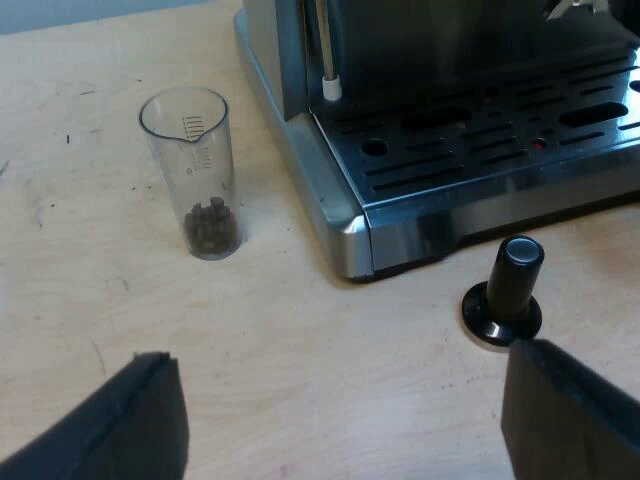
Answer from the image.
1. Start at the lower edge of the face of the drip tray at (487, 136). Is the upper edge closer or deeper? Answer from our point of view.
Deeper
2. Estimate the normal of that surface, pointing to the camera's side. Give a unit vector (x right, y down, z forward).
(-0.02, -0.68, -0.74)
